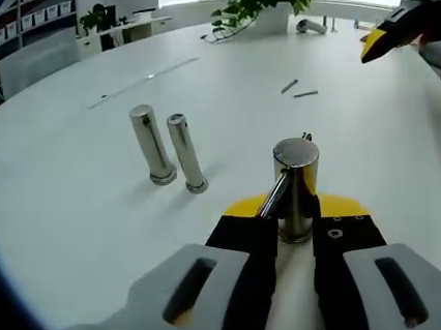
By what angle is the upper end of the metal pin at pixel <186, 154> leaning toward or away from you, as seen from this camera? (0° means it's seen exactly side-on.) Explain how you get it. Ends: upper <174, 114>; lower <200, 192>
Axis, lower to upper (right, down, forward): x=-0.17, y=-0.73, z=-0.66
Result: Toward me by 38°
